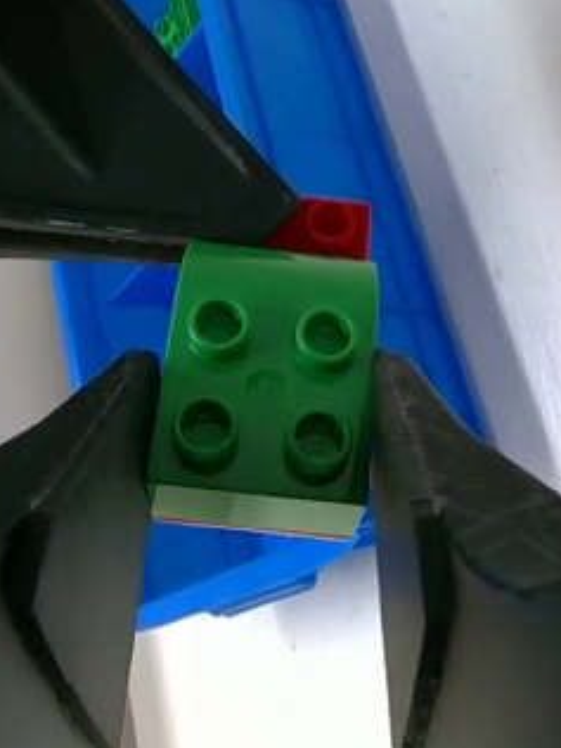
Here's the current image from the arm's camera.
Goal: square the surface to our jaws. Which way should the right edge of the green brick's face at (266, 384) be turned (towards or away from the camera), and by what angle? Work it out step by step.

Normal (right, down, forward): (0.01, -0.45, -0.89)
Line between the fingertips: (1.00, 0.00, -0.03)
Result: turn it towards the camera by 2°

